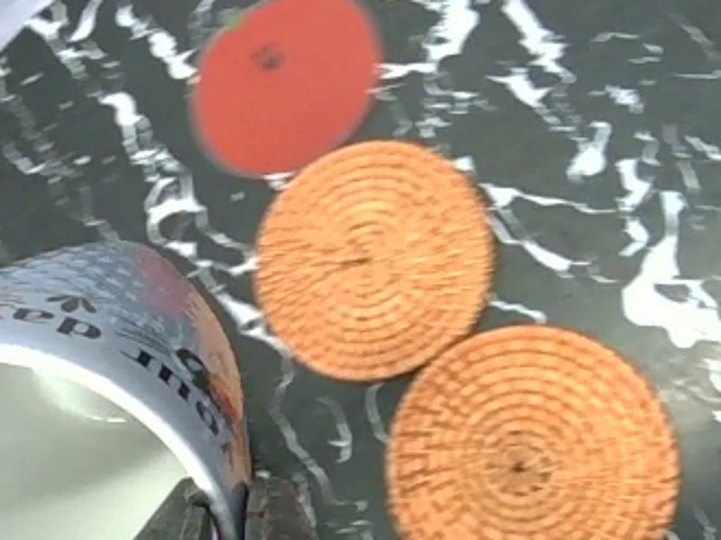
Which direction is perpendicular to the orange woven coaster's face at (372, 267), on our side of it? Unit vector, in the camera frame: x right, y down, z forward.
(-0.32, -0.18, -0.93)

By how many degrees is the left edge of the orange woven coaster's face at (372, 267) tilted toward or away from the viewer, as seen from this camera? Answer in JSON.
{"direction": "away", "degrees": 18}

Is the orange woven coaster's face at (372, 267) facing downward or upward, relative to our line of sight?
Up.

